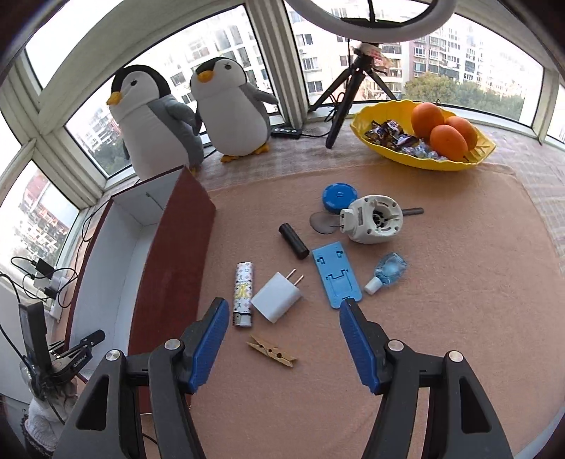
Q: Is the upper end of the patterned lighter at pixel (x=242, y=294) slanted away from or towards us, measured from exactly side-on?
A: away
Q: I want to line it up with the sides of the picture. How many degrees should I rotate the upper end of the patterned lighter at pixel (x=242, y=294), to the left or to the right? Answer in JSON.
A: {"turn": "left", "degrees": 3}
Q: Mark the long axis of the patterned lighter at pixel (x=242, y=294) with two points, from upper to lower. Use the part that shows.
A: (x=244, y=261) and (x=241, y=326)
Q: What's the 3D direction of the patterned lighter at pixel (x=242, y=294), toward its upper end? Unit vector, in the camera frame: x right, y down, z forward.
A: x=-0.02, y=-0.83, z=0.56
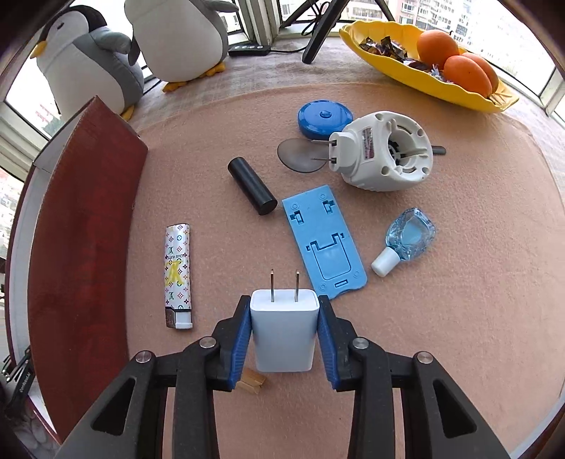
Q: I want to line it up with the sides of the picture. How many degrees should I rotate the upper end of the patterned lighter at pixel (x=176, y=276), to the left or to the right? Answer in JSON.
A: {"turn": "left", "degrees": 1}
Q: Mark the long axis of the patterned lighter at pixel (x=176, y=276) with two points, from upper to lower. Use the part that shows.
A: (x=179, y=223) and (x=177, y=329)
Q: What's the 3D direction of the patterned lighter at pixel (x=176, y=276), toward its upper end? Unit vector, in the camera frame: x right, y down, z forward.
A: x=-0.06, y=-0.94, z=0.32
